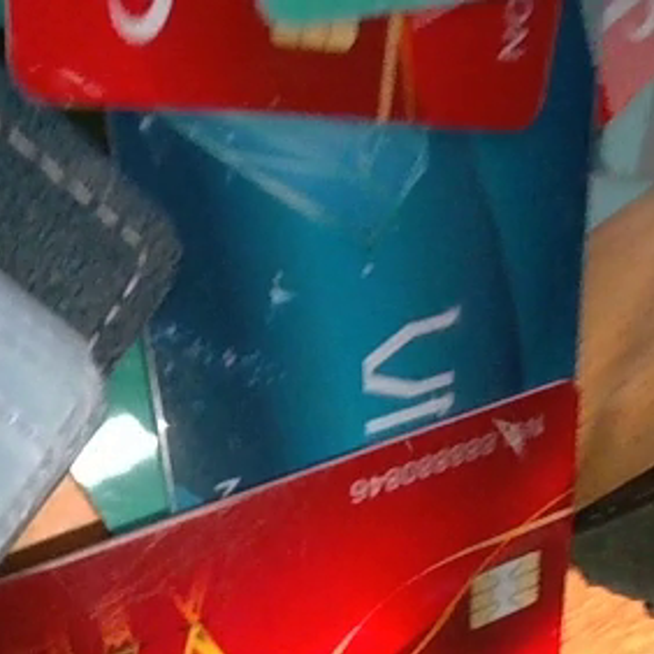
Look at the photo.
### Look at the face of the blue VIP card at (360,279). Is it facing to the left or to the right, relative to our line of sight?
Right

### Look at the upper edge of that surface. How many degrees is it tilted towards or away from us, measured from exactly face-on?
12° towards

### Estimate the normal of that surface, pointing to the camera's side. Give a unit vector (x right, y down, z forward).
[0.55, 0.20, -0.81]

